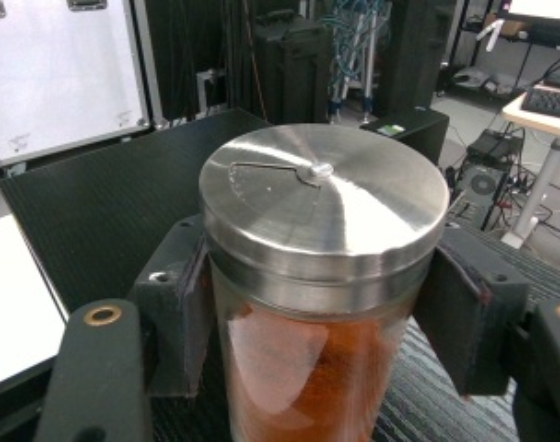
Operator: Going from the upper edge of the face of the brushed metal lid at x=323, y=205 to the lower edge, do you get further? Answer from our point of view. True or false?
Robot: false
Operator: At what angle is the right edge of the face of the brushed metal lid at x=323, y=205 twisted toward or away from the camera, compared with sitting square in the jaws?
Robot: 1 degree away from the camera
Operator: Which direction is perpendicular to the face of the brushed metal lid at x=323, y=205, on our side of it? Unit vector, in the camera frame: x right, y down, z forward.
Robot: x=0.03, y=-0.77, z=-0.63
